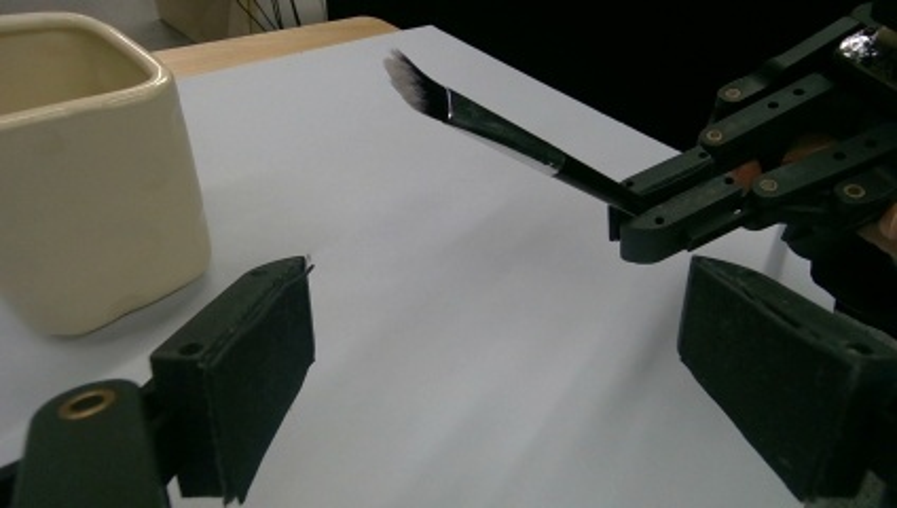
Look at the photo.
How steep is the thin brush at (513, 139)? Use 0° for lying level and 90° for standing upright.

25 degrees.

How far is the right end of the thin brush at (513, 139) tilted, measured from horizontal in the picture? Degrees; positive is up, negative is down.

-28

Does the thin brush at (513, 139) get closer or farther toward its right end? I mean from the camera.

Farther.

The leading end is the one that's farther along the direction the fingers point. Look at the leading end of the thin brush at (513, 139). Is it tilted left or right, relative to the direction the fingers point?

Right.

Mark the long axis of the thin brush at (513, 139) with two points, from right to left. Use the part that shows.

(645, 209) and (381, 70)

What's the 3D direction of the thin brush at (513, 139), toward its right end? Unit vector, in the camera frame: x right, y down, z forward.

[0.74, 0.19, 0.64]

